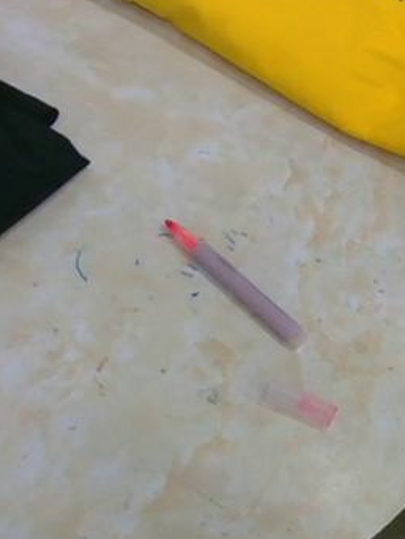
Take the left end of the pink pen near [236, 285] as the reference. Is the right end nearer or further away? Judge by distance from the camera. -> nearer
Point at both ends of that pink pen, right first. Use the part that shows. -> [301, 343] and [165, 222]
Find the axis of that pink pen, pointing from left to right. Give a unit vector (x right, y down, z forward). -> (0.66, 0.64, -0.39)
